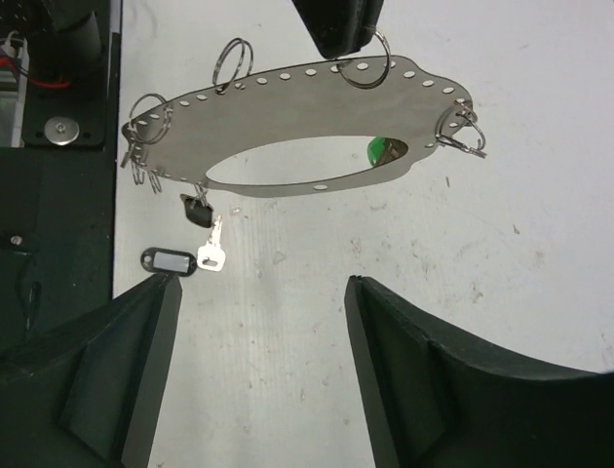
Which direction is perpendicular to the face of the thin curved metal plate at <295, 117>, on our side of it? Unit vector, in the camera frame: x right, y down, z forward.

(0.05, 0.85, -0.52)

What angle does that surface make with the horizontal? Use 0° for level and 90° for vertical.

77 degrees

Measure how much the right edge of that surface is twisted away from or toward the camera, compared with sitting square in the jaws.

0 degrees

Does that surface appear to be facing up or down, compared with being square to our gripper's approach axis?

down

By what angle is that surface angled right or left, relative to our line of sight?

right by 3 degrees

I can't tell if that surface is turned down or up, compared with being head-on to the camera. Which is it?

down

